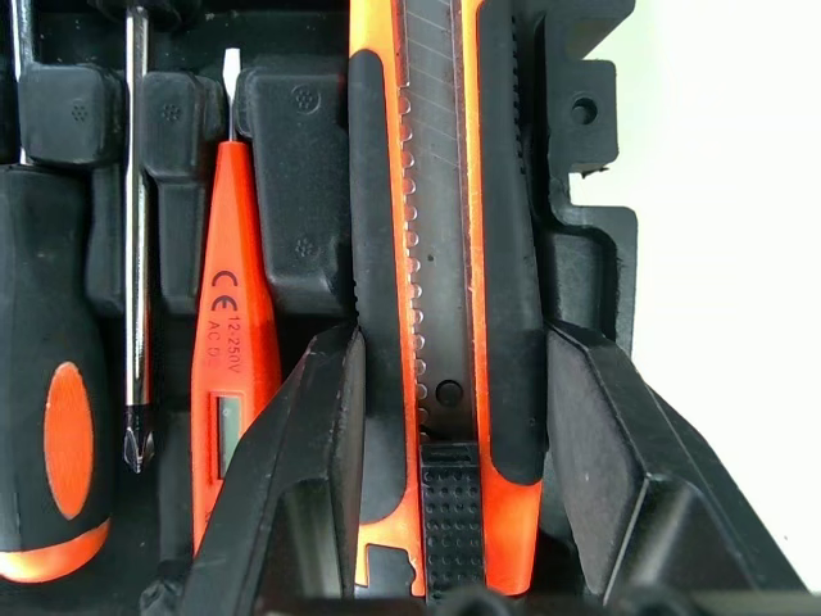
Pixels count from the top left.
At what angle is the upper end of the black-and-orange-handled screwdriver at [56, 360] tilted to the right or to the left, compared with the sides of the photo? Left by 4 degrees.
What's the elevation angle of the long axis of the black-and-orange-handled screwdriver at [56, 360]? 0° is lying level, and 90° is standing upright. 1 degree.
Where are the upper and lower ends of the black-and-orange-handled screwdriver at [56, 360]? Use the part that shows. [42, 154] and [70, 573]
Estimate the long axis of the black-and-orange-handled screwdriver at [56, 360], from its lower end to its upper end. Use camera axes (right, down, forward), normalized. x=-0.08, y=-1.00, z=0.02
